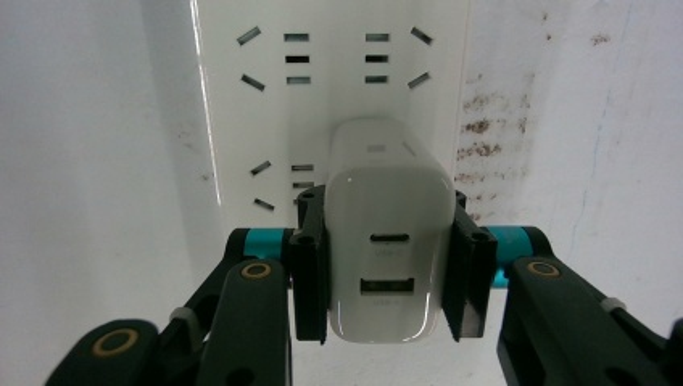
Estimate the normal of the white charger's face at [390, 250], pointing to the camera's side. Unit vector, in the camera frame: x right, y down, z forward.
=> (0.05, 0.37, -0.93)
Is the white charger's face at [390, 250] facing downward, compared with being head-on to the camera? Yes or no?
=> yes
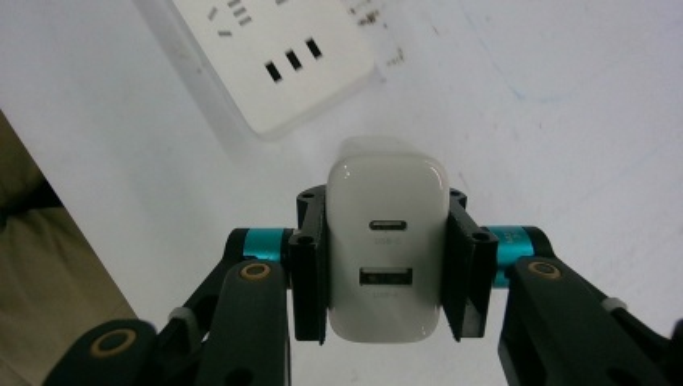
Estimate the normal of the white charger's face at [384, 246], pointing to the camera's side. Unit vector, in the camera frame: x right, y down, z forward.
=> (-0.02, 0.22, -0.98)
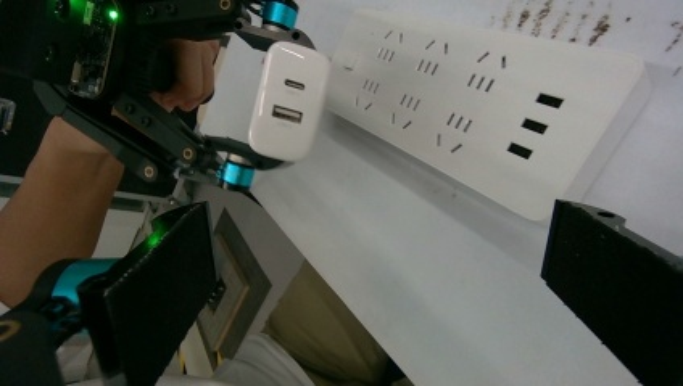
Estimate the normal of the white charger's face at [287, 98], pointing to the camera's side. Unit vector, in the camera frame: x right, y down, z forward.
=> (0.13, 0.19, -0.97)
